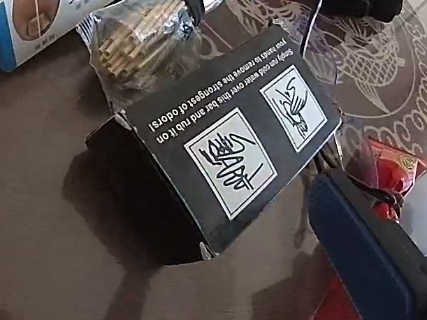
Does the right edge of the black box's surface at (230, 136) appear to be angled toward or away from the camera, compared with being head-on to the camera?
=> away
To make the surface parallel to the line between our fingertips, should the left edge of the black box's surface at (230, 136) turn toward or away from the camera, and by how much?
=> turn it away from the camera by 20 degrees
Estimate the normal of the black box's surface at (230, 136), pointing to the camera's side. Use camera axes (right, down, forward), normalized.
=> (0.53, -0.24, -0.81)
